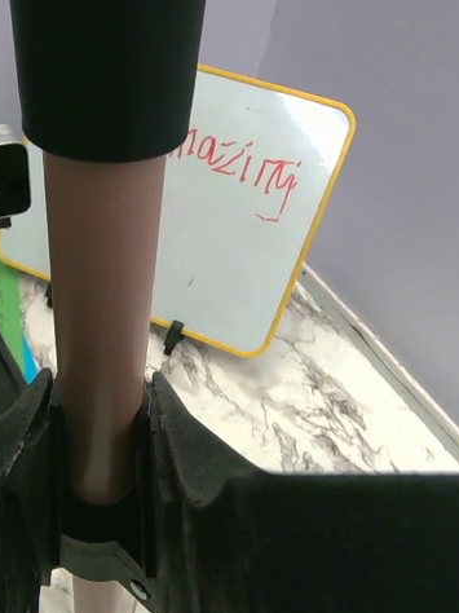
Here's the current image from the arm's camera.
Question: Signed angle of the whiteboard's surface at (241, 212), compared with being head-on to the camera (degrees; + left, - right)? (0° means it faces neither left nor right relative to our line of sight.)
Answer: 4

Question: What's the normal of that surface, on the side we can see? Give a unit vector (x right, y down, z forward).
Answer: [-0.08, 0.07, -0.99]

